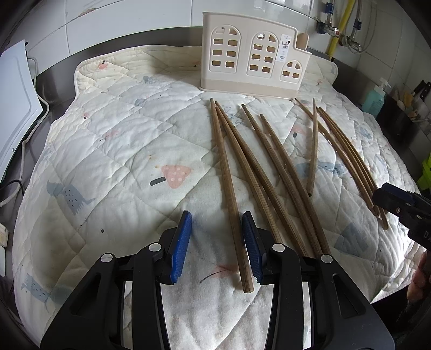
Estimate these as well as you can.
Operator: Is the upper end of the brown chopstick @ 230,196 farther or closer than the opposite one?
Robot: Farther.
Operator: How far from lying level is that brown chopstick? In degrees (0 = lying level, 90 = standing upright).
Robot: 0°.
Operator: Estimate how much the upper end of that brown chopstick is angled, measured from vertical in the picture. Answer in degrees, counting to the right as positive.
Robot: -11
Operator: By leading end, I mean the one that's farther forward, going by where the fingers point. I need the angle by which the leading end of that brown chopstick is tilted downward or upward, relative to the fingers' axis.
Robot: 38° up.
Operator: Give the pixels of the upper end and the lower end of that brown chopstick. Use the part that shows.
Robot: 210,98 and 247,293
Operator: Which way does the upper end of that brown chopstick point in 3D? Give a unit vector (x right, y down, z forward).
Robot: x=-0.12, y=-0.80, z=0.59
